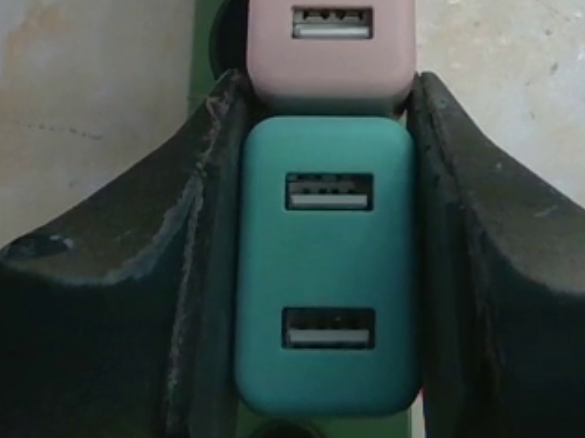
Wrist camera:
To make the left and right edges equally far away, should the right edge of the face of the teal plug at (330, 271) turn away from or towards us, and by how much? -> 0°
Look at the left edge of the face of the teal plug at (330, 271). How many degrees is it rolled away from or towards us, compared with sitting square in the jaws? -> 0°
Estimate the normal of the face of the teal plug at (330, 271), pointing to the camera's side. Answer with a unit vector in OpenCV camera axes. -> (-0.05, -0.04, -1.00)
